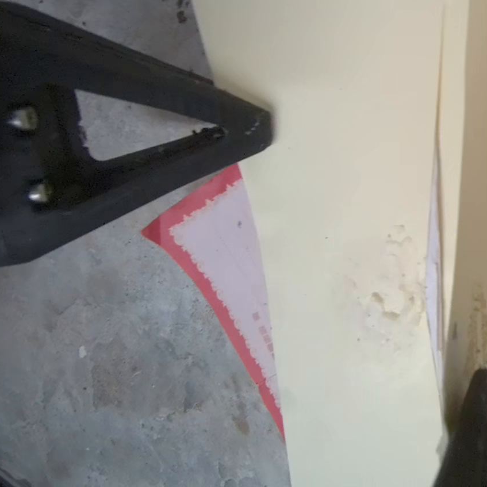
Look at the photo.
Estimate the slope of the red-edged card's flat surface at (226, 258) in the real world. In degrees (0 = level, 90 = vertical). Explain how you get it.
Normal (right, down, forward): [-0.68, 0.35, -0.64]
Up: [-0.78, 0.25, -0.58]
Result: 8 degrees
